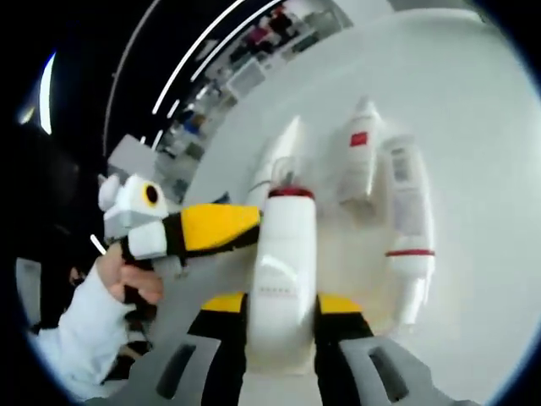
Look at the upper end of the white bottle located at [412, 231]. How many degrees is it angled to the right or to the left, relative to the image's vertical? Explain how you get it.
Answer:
Ends: upper [396, 136]; lower [403, 326]
Result: 2 degrees left.
